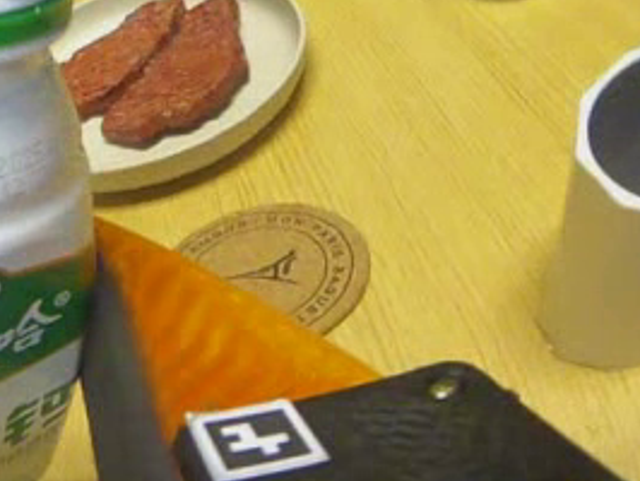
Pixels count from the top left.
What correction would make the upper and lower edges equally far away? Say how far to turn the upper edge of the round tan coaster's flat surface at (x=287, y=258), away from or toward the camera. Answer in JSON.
{"turn": "toward", "degrees": 39}

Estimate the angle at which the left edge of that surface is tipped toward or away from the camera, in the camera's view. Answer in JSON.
{"direction": "away", "degrees": 8}

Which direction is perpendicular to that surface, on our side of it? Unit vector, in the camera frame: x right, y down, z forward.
x=-0.09, y=-0.65, z=-0.76

